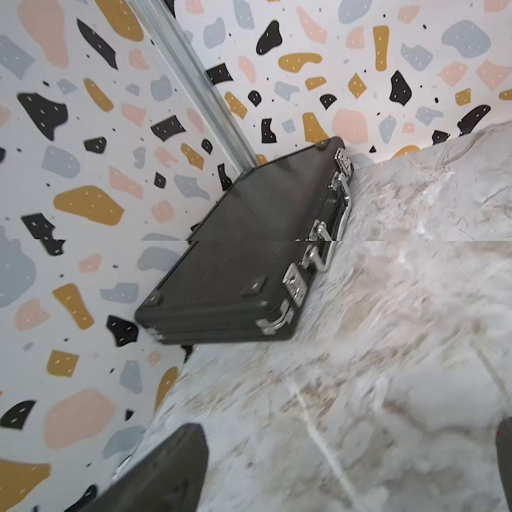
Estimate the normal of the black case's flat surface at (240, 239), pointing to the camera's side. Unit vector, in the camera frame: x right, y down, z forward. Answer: x=-0.55, y=-0.71, z=-0.44
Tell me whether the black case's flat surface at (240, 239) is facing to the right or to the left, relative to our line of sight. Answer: Left
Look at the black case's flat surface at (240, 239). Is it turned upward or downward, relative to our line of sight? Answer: Up
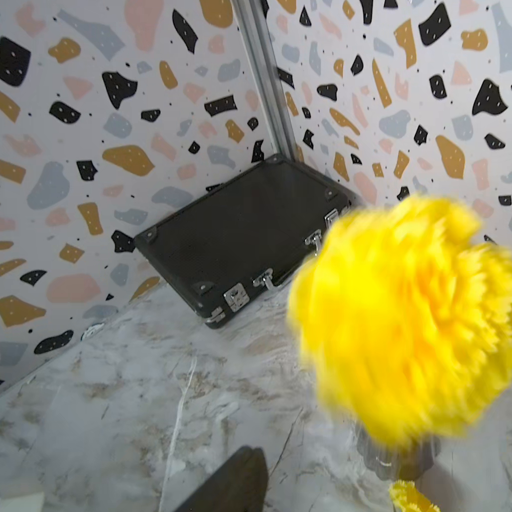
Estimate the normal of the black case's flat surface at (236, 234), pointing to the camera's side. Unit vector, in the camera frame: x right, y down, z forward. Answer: x=-0.29, y=-0.66, z=-0.69
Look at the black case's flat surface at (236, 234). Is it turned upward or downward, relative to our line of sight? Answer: Up
